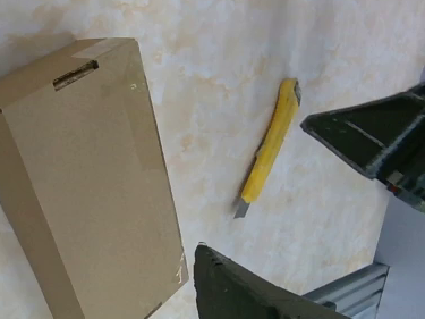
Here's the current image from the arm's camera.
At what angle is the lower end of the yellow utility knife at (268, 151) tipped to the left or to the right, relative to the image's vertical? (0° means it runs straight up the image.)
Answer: To the left by 23 deg
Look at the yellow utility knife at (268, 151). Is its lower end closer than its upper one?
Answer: Yes
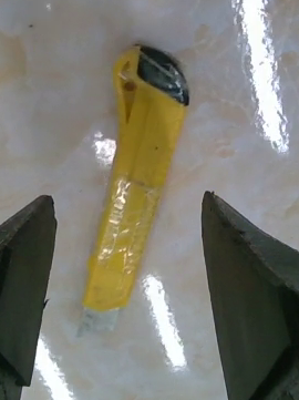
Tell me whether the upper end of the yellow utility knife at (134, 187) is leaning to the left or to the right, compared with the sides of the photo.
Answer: To the right
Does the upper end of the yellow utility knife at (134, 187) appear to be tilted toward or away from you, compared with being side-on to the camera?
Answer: Toward me
